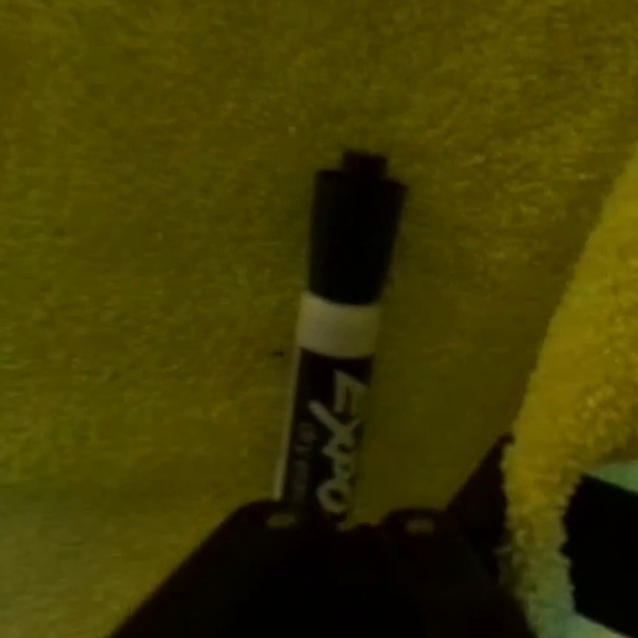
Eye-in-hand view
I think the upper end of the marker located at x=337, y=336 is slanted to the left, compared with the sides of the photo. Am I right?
No.

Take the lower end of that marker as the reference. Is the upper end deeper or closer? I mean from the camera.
Closer.

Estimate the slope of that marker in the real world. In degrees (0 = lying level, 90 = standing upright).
7 degrees.

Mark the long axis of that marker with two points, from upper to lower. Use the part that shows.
x=365, y=153 and x=308, y=516

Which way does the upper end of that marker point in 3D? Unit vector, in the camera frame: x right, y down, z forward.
x=0.15, y=-0.96, z=-0.22

